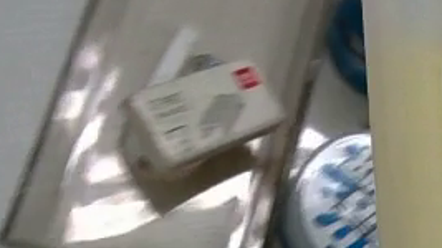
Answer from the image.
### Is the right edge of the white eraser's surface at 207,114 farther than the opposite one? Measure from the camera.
Yes.

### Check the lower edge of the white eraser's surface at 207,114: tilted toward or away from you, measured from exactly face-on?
Toward me.

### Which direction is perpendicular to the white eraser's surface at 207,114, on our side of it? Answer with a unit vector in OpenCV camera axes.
[0.25, -0.39, -0.89]

